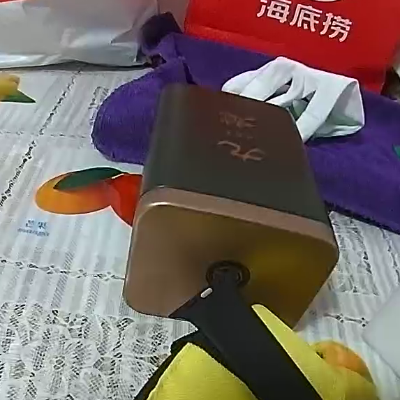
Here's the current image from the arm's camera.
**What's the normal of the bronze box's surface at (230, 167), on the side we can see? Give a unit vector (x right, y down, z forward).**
[0.21, -0.77, -0.60]

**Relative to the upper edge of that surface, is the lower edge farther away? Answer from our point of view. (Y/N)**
N

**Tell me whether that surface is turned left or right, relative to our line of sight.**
right

